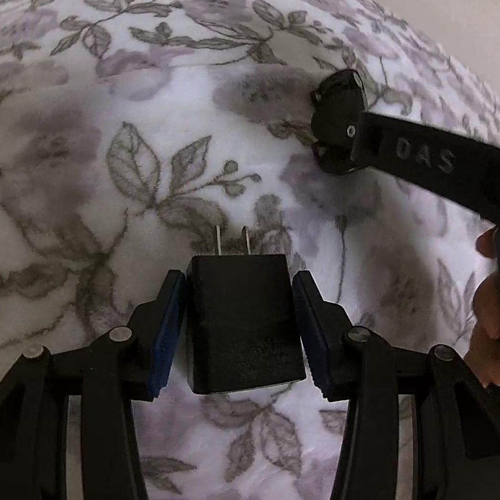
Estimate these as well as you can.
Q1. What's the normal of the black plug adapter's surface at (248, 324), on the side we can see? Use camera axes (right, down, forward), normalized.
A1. [0.21, -0.29, -0.93]

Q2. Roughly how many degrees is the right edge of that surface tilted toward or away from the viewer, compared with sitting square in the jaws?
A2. 9 deg away from the viewer

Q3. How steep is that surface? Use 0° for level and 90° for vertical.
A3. 5 deg

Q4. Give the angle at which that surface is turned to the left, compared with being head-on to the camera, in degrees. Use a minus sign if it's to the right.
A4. -12

